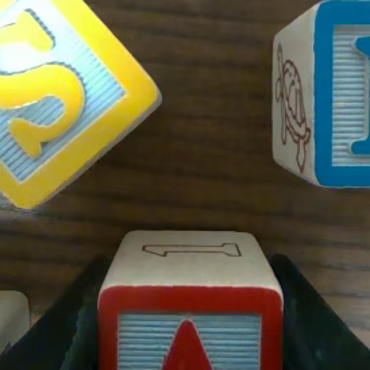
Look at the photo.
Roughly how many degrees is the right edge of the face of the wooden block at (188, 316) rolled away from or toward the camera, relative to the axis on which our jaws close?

0 degrees

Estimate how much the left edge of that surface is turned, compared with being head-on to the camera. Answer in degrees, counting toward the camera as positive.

0

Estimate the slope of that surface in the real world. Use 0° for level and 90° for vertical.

1 degree

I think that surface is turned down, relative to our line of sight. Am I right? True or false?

true

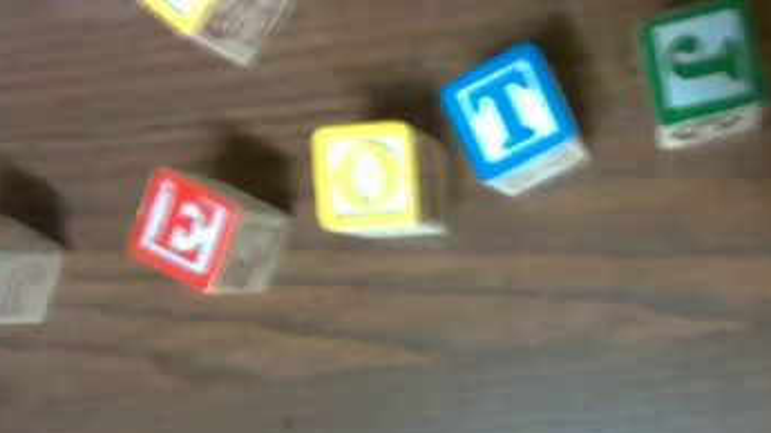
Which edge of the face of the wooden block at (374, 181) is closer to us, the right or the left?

right

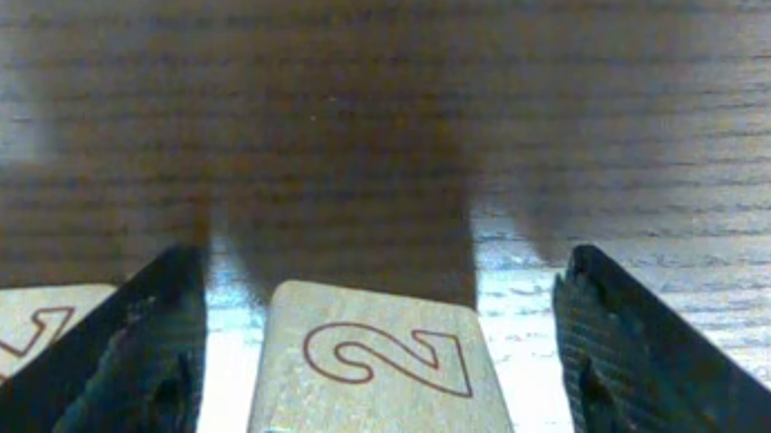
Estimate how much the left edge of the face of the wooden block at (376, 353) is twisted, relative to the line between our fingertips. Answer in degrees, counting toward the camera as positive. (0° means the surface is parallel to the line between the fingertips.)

7

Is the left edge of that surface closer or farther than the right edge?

closer

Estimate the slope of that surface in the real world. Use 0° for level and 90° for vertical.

90 degrees

